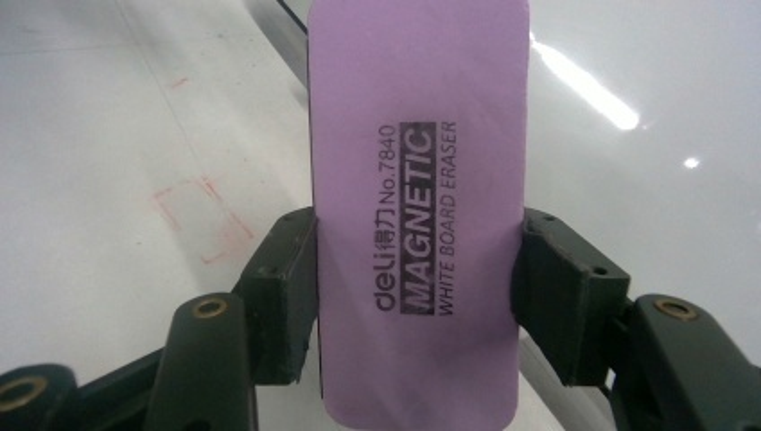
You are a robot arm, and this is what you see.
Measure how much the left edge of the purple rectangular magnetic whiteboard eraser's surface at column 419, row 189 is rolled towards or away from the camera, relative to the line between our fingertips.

away by 3°

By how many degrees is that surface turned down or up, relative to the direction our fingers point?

up by 8°

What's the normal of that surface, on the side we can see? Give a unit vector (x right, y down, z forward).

x=-0.05, y=0.17, z=-0.98

